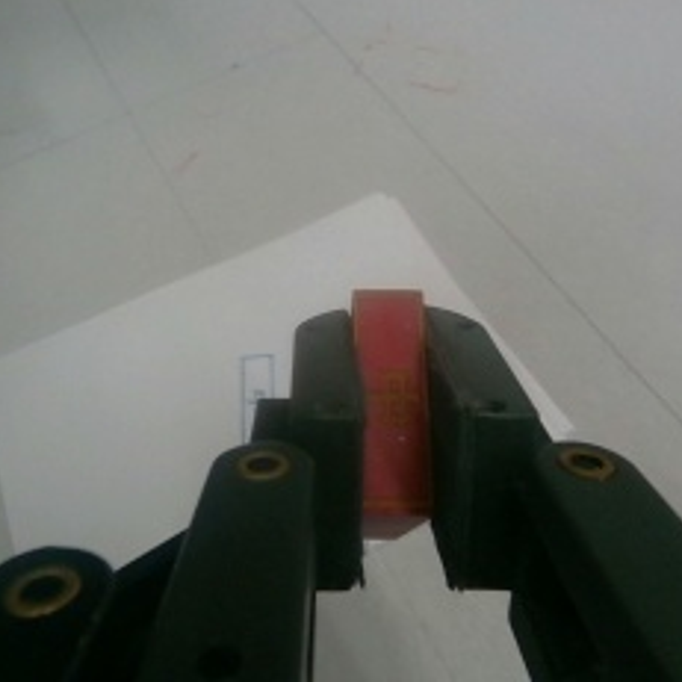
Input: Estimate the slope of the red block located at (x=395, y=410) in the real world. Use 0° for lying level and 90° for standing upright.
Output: 0°
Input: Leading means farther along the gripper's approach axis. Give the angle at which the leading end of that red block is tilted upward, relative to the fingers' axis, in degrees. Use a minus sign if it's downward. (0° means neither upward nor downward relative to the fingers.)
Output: 42
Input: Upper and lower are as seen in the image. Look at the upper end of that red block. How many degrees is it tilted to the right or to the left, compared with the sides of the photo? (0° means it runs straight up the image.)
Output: 2° to the left
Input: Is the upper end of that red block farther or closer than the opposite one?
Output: farther
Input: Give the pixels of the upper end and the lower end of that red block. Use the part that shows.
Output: (x=391, y=290) and (x=398, y=536)
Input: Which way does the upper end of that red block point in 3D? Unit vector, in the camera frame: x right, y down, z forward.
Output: (0.02, -0.87, 0.49)
